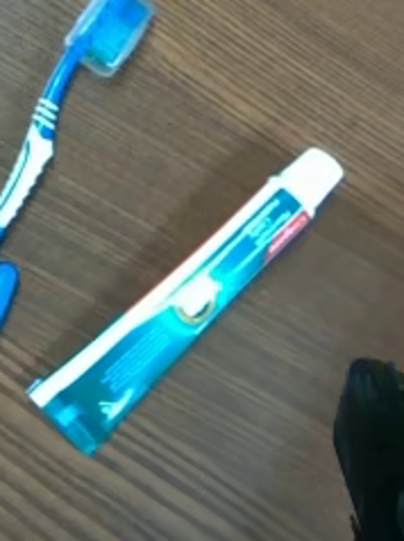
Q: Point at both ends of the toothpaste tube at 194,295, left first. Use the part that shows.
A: 55,427 and 335,160
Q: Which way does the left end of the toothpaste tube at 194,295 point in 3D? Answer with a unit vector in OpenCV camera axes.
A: [-0.71, 0.69, -0.11]
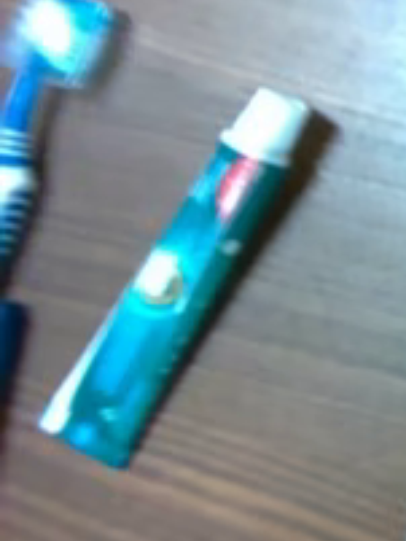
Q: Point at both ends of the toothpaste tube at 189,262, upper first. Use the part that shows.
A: 288,95 and 71,455
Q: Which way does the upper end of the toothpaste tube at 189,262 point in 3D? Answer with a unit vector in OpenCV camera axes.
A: [0.39, -0.84, -0.37]
